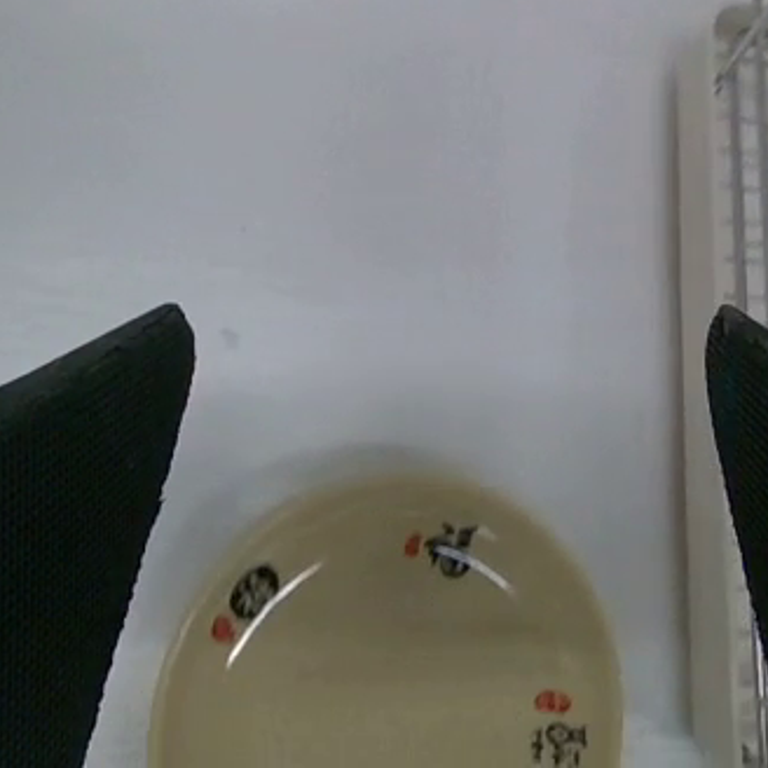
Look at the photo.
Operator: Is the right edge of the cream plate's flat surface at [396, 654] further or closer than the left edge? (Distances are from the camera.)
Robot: Further.
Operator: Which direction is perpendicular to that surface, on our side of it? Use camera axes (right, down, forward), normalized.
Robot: (0.16, -0.09, -0.98)
